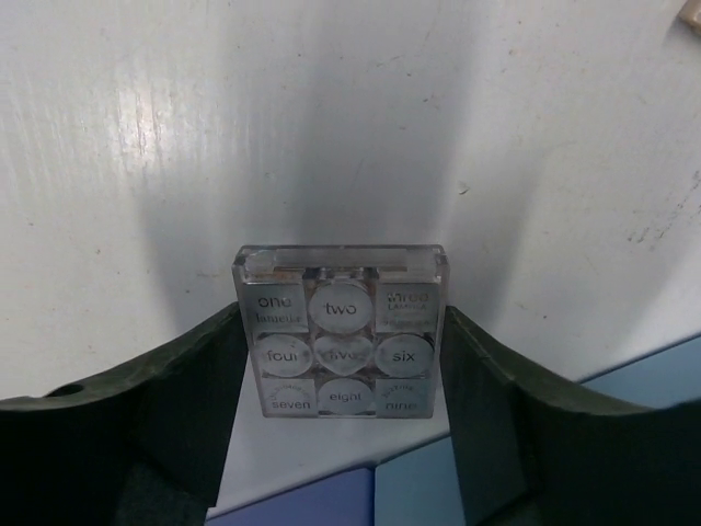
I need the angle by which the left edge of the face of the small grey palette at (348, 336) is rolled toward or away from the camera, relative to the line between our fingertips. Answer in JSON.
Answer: {"direction": "away", "degrees": 1}
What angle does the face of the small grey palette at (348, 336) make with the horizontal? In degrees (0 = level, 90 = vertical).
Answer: 2 degrees.
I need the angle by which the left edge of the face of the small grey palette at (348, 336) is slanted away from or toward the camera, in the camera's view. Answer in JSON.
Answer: {"direction": "away", "degrees": 4}
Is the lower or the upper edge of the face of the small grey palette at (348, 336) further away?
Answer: Lower.
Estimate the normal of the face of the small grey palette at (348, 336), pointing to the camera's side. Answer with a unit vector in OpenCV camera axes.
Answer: (-0.05, 0.52, -0.85)
